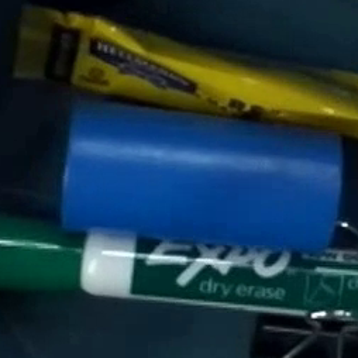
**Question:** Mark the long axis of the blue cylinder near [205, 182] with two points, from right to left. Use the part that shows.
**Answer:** [340, 197] and [64, 166]

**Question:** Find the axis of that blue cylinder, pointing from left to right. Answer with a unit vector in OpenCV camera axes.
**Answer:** (0.99, 0.11, 0.03)

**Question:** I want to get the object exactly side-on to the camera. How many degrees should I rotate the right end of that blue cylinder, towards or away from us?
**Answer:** Turn it 3° towards us.

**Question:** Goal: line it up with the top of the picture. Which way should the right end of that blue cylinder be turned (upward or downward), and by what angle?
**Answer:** Turn it 6° up.

